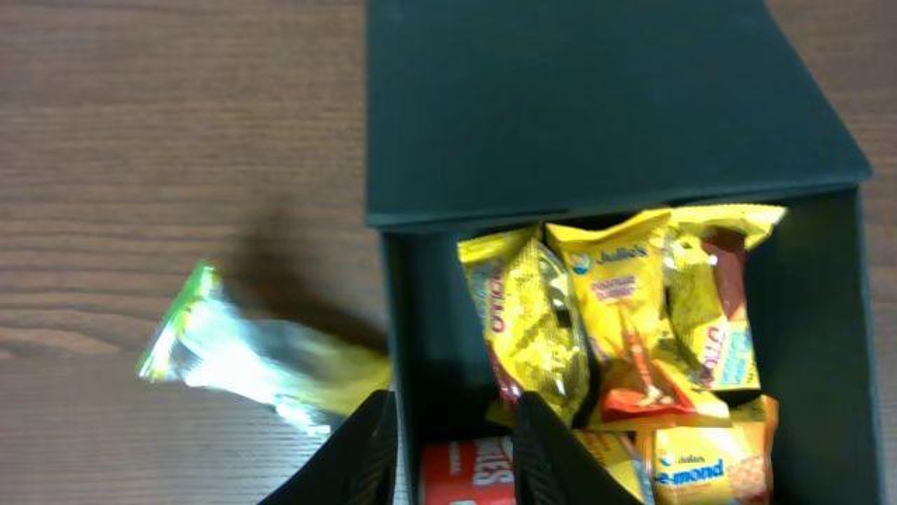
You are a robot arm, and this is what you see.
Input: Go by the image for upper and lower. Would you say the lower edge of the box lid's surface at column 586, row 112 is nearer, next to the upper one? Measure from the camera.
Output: yes
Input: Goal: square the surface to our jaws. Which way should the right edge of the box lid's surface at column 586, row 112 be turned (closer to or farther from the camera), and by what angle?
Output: turn it farther from the camera by 2 degrees
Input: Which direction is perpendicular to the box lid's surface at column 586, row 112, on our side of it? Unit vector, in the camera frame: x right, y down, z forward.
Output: (-0.04, -0.44, -0.90)
